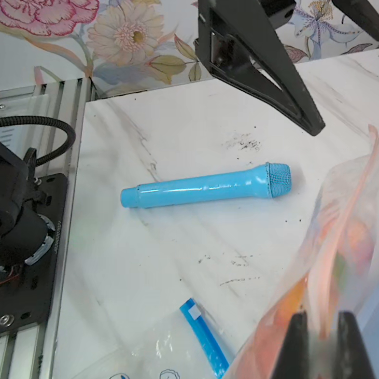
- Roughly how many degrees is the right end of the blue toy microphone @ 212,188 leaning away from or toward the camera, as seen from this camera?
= 17° toward
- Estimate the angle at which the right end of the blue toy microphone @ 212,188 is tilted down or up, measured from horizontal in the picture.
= 7° up
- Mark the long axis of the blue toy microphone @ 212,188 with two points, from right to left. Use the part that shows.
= 291,178 and 120,200
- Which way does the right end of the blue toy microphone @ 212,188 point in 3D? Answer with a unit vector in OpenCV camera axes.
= (0.94, -0.10, -0.34)
